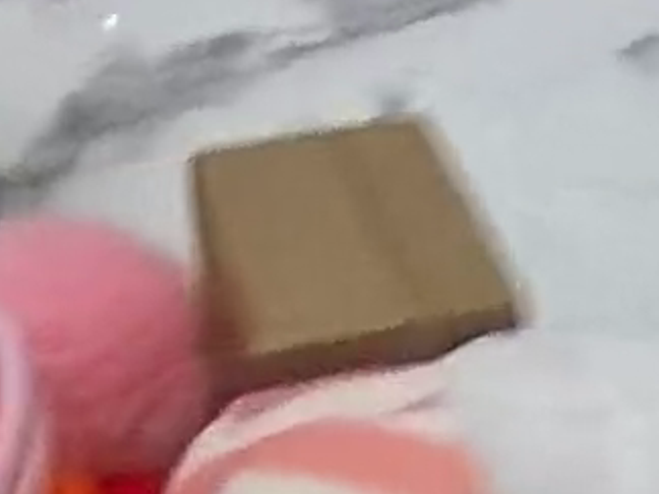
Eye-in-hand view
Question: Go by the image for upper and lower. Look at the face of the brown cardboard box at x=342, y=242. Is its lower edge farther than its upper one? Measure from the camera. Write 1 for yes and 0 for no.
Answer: 0

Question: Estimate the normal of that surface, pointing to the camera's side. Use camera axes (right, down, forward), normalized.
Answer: [-0.05, -0.79, -0.61]

